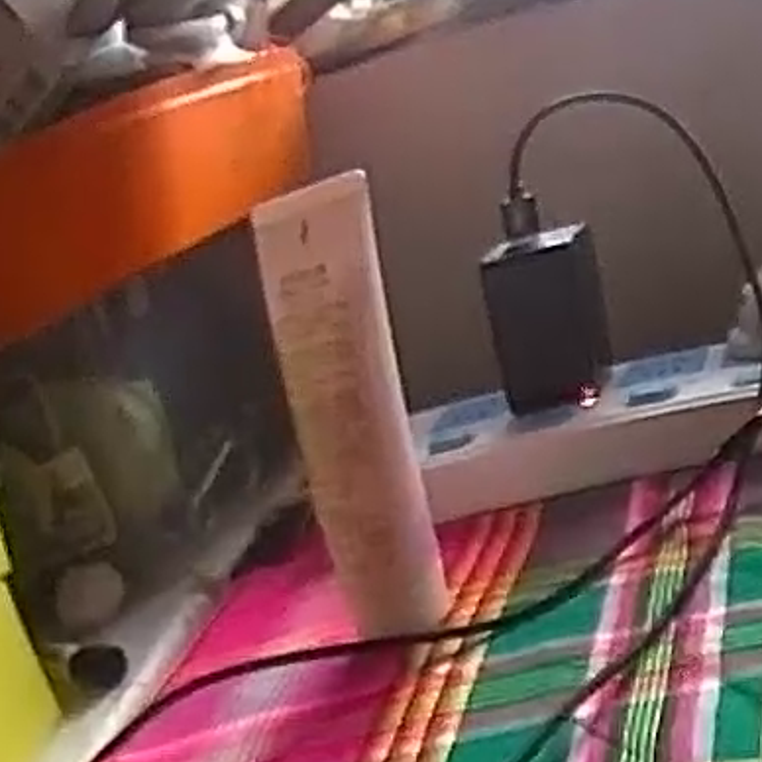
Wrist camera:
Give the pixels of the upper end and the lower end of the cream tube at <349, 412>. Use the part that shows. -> <303, 186> and <413, 635>
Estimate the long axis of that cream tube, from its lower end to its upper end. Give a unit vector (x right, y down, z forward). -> x=-0.29, y=-0.95, z=-0.12
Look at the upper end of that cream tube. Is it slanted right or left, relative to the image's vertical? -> left
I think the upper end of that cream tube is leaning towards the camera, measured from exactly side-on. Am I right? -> yes
